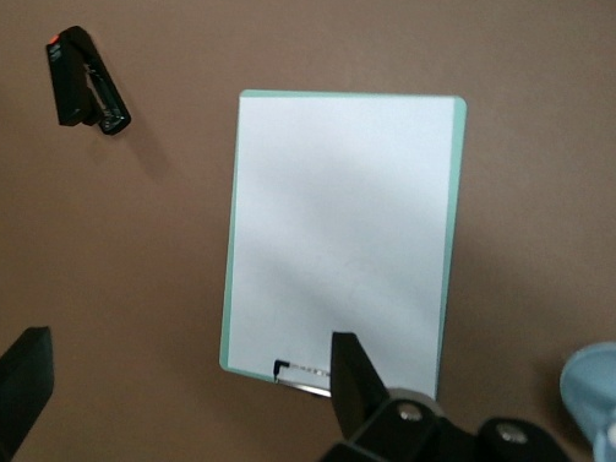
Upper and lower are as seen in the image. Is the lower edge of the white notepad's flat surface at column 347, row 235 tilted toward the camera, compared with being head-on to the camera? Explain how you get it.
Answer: Normal (right, down, forward): (-0.21, 0.13, -0.97)
Result: nope
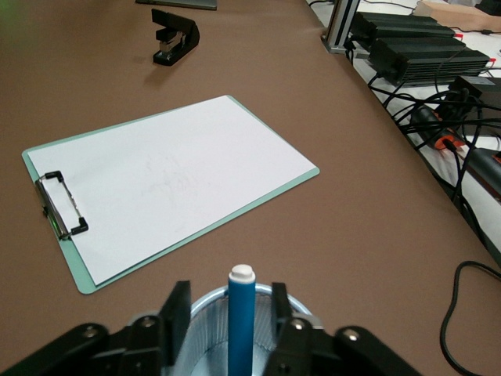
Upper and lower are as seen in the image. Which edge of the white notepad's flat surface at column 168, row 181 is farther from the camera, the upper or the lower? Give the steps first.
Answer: Normal (right, down, forward): (0.13, -0.69, -0.71)
Result: upper
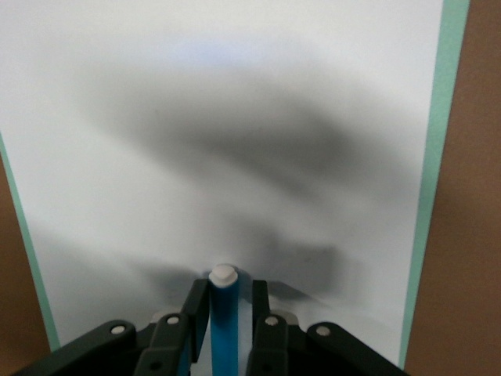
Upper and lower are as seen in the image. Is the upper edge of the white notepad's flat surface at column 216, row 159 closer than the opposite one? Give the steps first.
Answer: Normal (right, down, forward): (-0.11, 0.28, -0.95)
Result: yep
